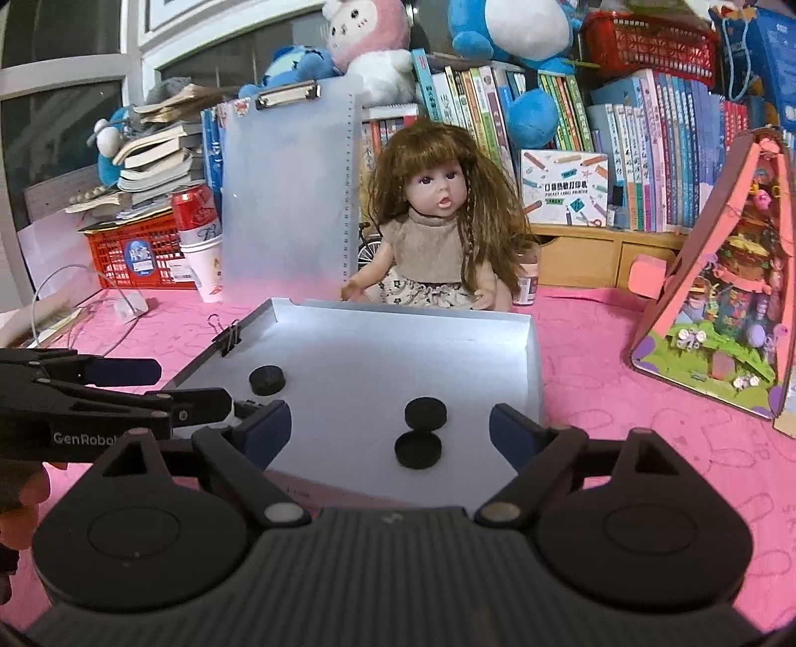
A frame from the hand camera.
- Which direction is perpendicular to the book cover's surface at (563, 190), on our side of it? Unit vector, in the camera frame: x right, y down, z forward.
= x=-0.23, y=0.44, z=-0.87
